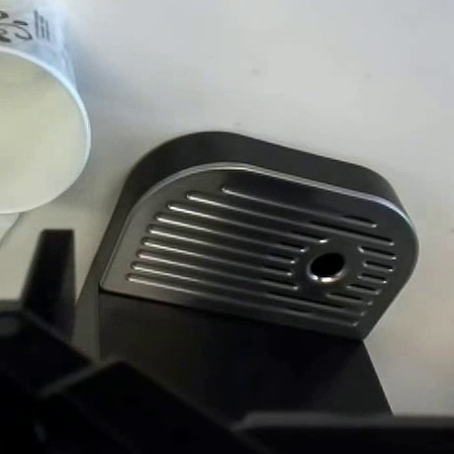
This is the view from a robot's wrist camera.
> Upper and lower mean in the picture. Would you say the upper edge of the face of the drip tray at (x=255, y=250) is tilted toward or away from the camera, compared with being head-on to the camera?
toward the camera
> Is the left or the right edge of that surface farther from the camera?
the right edge
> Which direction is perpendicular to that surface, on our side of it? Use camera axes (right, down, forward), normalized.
[0.17, 0.63, -0.76]
